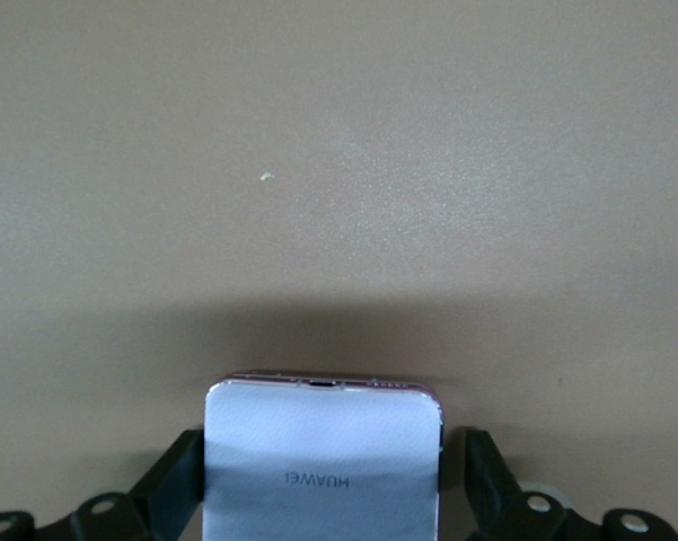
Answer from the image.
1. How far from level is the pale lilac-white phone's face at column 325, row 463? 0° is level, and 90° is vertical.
2°
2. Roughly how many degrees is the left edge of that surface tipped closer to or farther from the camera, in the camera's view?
8° farther
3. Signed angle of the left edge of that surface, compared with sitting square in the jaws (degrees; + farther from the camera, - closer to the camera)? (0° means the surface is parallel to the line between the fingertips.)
2
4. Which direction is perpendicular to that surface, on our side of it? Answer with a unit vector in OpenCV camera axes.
x=-0.10, y=-0.01, z=-0.99
